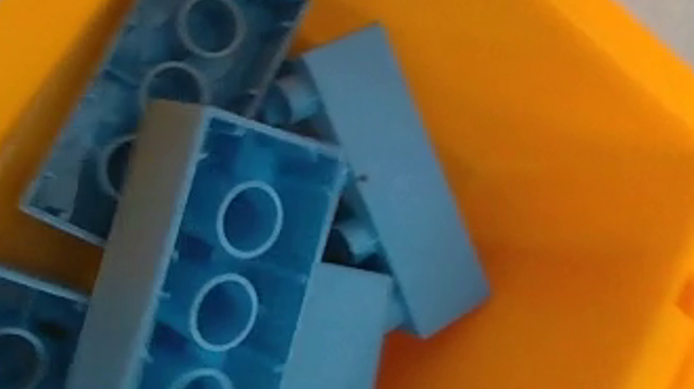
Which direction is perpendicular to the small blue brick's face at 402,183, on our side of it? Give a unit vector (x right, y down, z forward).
(0.41, 0.01, -0.91)
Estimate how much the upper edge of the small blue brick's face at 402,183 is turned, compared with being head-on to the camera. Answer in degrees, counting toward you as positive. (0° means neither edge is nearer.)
0
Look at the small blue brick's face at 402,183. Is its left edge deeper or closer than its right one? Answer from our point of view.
closer
